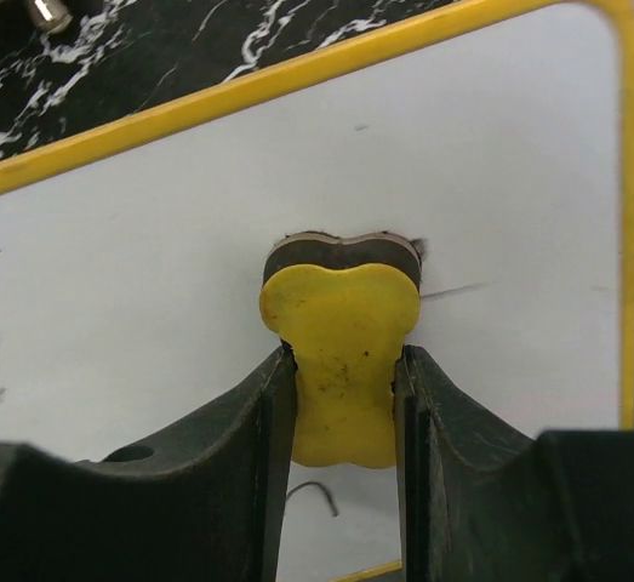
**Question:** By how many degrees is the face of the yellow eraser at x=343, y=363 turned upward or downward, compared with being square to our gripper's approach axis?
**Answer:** Up by 21 deg.

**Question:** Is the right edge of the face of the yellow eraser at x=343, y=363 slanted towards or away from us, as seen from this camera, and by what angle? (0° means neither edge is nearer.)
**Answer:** Towards by 4 deg.

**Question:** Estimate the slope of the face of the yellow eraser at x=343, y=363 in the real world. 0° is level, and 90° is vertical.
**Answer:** 48 deg.

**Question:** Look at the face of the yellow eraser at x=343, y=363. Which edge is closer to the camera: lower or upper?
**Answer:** Upper.

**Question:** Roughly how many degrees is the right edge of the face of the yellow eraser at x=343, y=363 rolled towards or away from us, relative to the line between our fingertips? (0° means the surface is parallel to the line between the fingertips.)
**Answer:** Towards by 1 deg.

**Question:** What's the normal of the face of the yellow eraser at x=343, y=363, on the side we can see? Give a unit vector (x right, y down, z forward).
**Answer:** x=-0.10, y=0.48, z=-0.87

